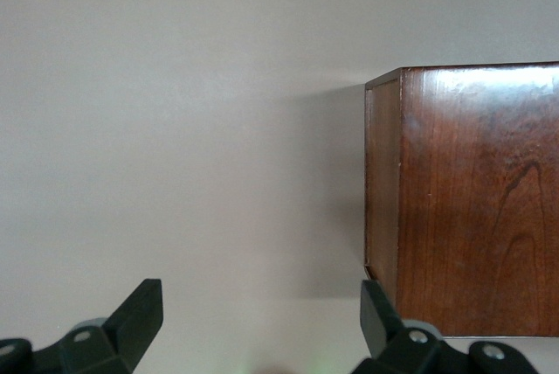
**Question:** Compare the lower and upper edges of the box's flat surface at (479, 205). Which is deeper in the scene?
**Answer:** The lower edge

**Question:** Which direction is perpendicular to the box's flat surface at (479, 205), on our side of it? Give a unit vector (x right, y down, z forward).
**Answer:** (-0.05, 0.20, -0.98)

